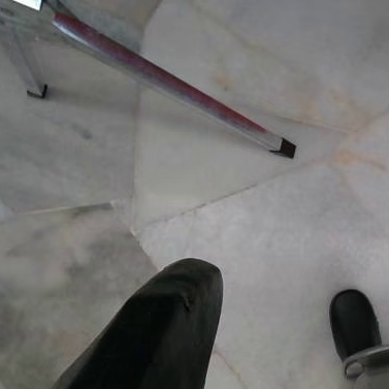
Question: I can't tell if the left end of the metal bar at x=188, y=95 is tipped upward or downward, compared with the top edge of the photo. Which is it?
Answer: Upward

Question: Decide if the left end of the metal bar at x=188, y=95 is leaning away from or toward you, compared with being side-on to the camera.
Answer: Toward me

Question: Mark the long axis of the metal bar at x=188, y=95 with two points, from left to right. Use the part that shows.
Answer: x=53, y=19 and x=294, y=154

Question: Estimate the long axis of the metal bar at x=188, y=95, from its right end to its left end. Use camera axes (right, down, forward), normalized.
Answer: (-0.73, -0.22, -0.64)

